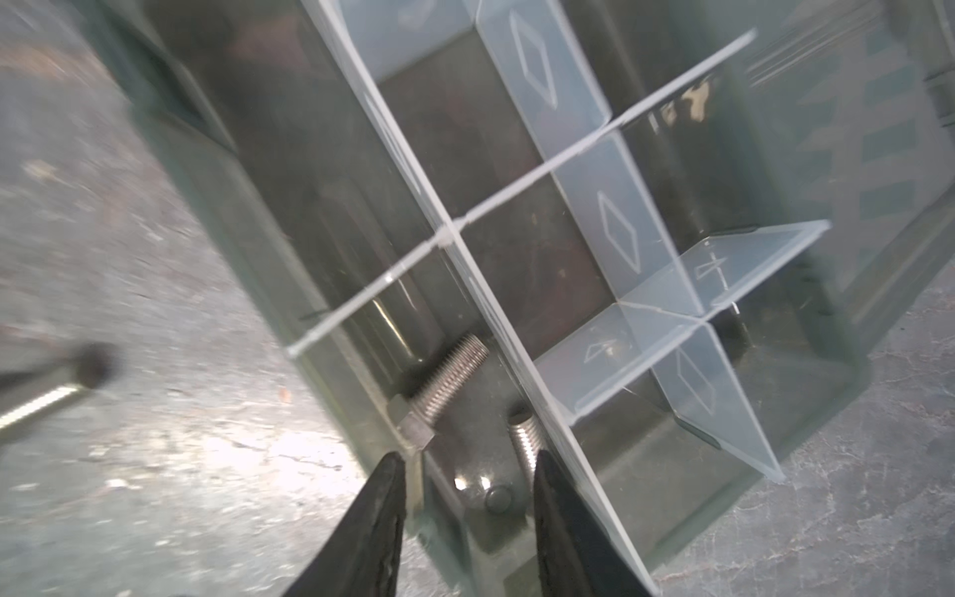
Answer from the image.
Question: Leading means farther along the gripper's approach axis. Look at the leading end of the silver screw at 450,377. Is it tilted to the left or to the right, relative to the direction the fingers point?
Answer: right

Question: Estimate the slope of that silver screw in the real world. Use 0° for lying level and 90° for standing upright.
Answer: 10 degrees

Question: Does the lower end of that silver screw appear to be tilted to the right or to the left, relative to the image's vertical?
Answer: left

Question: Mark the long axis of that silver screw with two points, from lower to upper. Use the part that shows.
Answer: 420,417 and 479,339

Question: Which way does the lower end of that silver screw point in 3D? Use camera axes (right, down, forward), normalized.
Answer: (-0.63, 0.75, -0.21)

